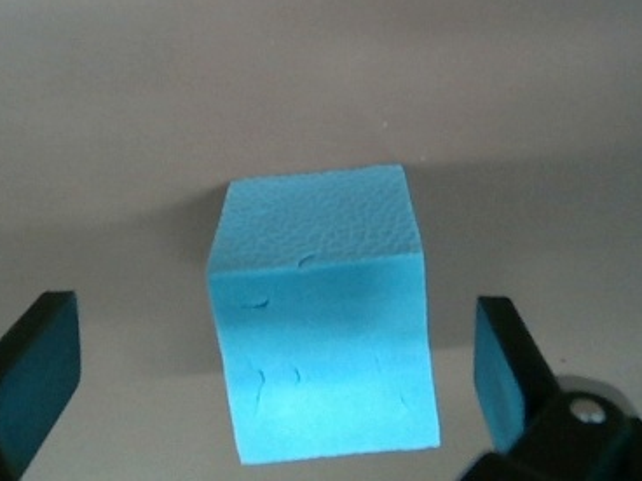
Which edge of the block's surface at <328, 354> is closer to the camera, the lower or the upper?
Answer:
the upper edge
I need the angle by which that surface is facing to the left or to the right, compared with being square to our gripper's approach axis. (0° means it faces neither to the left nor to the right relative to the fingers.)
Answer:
0 degrees
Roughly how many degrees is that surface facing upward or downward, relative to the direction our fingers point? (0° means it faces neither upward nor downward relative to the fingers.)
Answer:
6 degrees downward
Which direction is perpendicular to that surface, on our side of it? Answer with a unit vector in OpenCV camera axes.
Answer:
(0.00, 0.46, -0.89)
